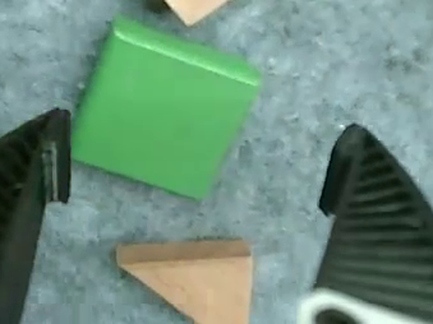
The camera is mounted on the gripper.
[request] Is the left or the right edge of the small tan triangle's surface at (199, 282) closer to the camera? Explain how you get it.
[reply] Normal (right, down, forward): x=0.18, y=0.54, z=-0.82
Result: The left edge
